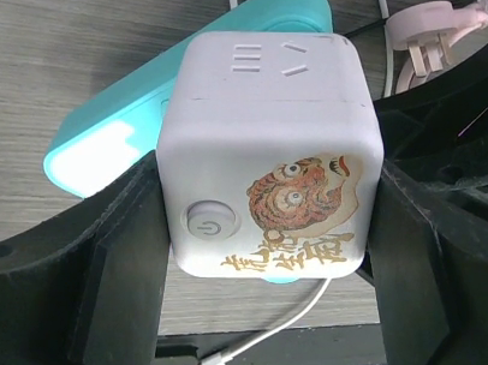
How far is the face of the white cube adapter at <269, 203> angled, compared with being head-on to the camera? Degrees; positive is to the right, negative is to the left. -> 0
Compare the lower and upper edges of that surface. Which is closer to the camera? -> upper
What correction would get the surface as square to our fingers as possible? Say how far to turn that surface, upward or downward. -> turn it down by 17°
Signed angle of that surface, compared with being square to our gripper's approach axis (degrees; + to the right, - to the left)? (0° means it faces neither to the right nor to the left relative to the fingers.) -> 1
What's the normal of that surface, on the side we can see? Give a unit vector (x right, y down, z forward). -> (-0.04, 0.69, -0.73)
